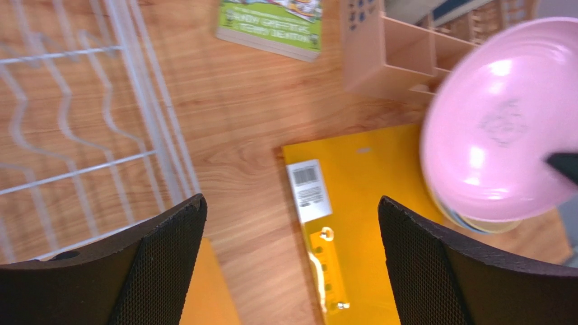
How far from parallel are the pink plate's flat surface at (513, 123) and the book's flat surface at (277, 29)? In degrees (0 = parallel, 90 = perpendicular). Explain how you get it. Normal (right, down, forward): [-0.11, 0.32, -0.94]
Other normal: [0.36, -0.14, -0.92]
Result: 39 degrees
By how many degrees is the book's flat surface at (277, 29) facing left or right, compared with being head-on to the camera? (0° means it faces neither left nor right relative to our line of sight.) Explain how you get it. Normal (right, down, forward): [0.36, -0.14, -0.92]
Result: 23 degrees right
